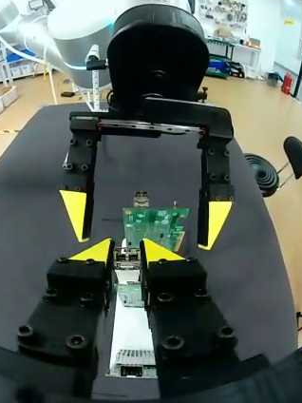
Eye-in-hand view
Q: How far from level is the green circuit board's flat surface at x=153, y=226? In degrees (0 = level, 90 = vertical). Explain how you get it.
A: Normal (right, down, forward): (0.01, 0.75, -0.66)
Up: (0.03, -0.62, -0.79)
Result: 87 degrees
